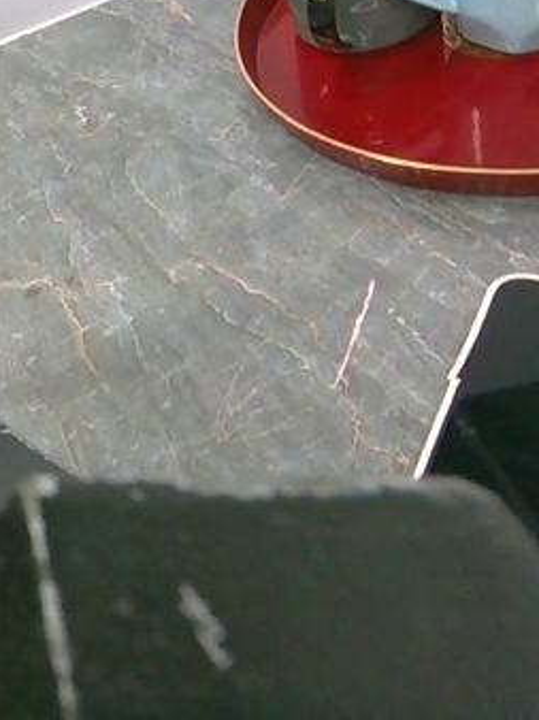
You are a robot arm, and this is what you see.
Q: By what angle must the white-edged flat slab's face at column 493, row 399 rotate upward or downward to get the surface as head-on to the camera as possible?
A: Turn it downward by 31 degrees
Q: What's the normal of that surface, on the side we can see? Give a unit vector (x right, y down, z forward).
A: x=-0.11, y=-0.54, z=-0.83
